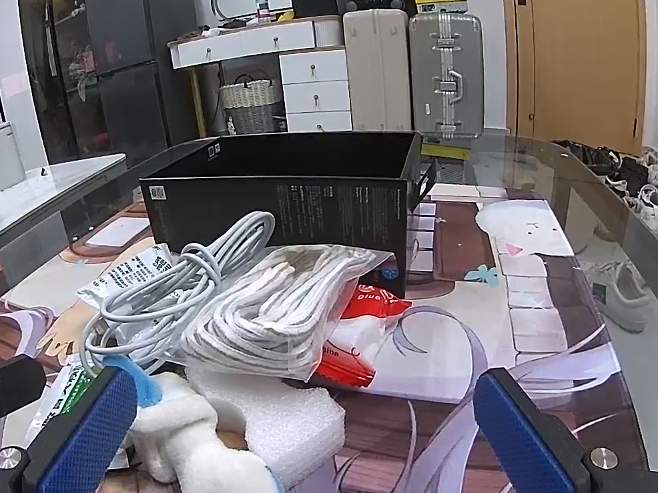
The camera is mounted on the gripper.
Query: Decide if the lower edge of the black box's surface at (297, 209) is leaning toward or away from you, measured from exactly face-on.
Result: away
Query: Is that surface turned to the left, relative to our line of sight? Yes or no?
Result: yes
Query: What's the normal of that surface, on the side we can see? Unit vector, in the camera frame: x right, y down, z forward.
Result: (-0.26, 0.45, -0.85)
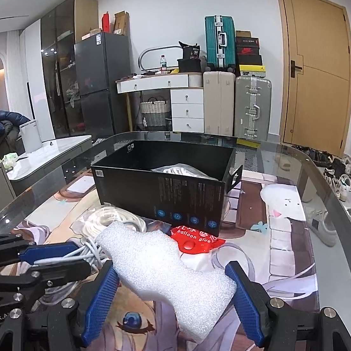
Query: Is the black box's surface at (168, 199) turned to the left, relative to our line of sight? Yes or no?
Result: yes
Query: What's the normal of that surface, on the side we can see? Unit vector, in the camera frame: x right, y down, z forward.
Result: (-0.35, 0.42, -0.84)
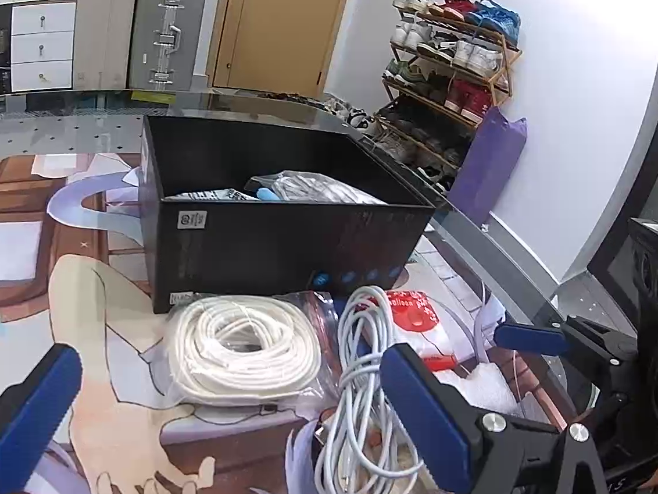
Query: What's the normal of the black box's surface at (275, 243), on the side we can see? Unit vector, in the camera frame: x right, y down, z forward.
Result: (0.47, 0.62, -0.63)
